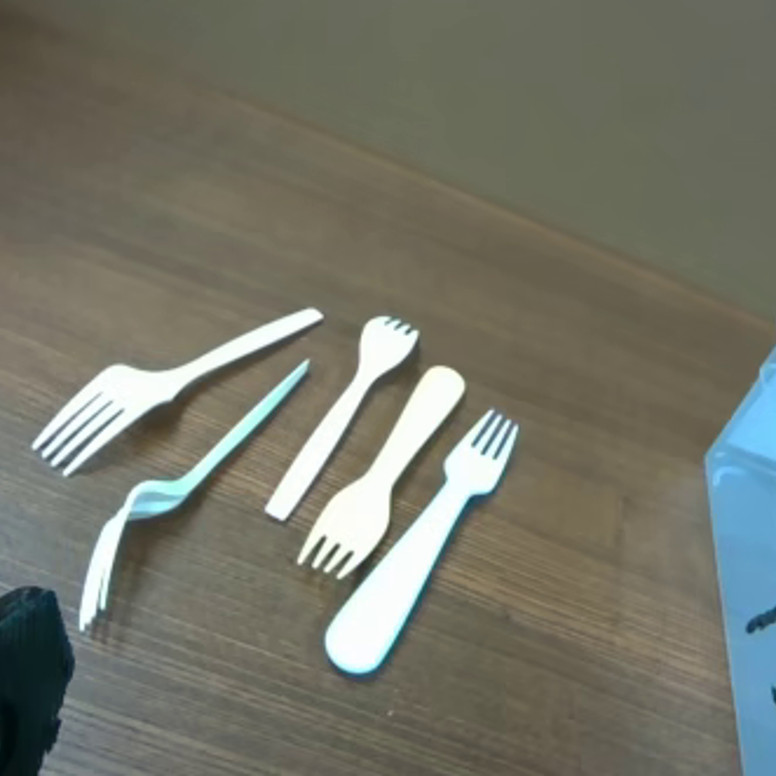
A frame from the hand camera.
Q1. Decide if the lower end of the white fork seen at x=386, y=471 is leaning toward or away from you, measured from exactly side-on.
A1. Toward me.

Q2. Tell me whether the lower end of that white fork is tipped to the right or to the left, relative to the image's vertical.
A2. To the left.

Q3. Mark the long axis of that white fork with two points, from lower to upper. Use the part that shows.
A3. x=318, y=577 and x=451, y=370

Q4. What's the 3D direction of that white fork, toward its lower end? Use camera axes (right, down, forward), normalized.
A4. x=-0.38, y=0.50, z=-0.78

